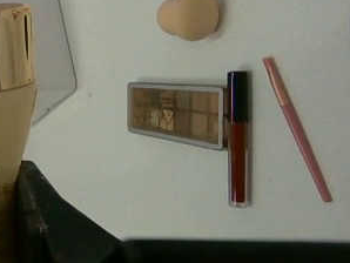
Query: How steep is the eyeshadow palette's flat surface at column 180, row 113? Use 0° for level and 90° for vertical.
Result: 2°
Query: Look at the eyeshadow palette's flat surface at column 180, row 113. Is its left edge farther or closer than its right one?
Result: farther
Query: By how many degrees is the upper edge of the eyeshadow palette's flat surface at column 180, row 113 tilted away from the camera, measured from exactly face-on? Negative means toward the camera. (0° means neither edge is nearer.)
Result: -8
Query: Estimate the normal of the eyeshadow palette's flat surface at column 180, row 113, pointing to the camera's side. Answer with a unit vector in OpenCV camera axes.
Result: (-0.77, 0.11, -0.63)
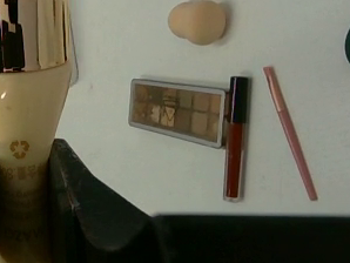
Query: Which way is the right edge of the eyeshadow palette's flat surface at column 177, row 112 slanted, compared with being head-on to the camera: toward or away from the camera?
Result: toward
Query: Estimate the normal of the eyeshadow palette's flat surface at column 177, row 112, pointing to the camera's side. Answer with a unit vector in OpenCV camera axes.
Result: (-0.73, 0.05, -0.69)
